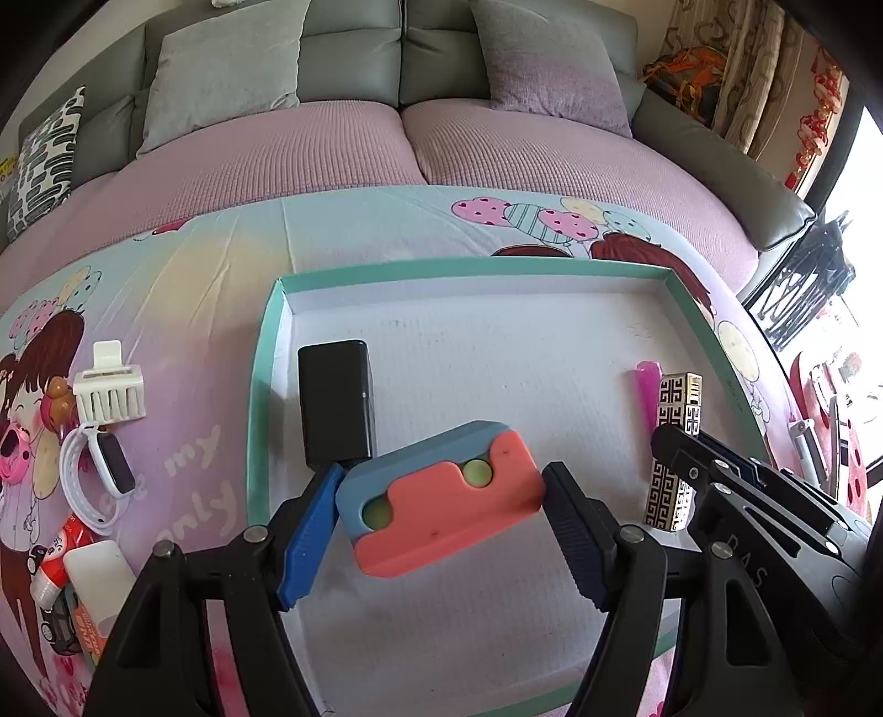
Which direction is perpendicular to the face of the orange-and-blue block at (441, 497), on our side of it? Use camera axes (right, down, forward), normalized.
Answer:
[0.07, -0.55, -0.83]
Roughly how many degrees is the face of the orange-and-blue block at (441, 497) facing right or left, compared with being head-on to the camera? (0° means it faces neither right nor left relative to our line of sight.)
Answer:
4 degrees right
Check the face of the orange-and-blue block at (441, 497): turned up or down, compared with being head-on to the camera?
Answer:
Up
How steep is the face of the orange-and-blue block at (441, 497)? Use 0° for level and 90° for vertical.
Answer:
2 degrees
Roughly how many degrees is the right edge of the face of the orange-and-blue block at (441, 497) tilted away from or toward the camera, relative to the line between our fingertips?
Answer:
3 degrees away
